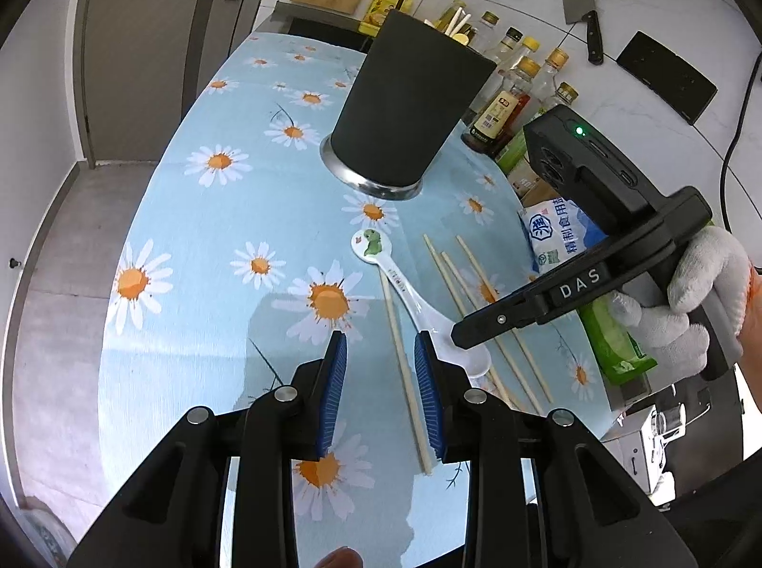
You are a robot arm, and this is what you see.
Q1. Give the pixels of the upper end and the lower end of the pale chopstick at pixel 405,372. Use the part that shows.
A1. 381,268 and 429,475

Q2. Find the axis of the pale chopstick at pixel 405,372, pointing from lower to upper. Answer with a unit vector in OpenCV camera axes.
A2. (-0.19, -0.86, 0.48)

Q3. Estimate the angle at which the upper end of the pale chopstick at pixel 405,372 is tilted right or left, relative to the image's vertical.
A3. Left by 13°.

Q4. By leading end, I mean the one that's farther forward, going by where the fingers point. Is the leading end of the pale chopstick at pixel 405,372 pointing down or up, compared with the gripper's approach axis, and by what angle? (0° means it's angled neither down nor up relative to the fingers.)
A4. Up by 42°.

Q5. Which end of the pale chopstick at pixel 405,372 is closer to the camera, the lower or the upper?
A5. Lower.

